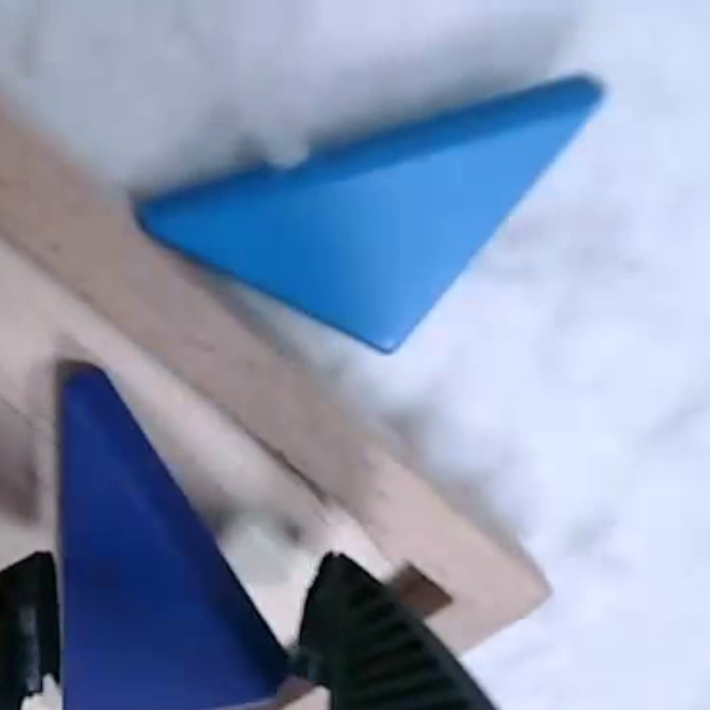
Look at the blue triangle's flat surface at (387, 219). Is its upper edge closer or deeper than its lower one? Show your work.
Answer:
Normal (right, down, forward): [0.18, 0.45, -0.87]
Result: closer
